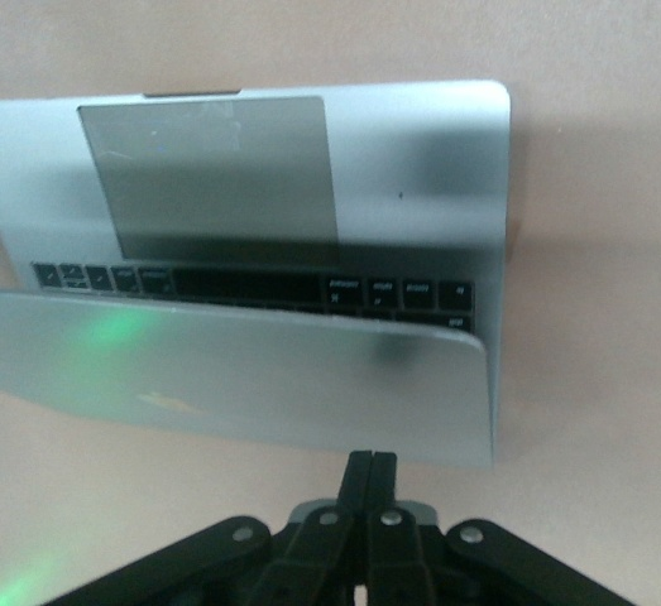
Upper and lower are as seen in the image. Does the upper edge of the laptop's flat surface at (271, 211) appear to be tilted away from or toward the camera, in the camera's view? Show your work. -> Normal (right, down, forward): x=-0.35, y=0.41, z=-0.84
Result: Toward the camera.
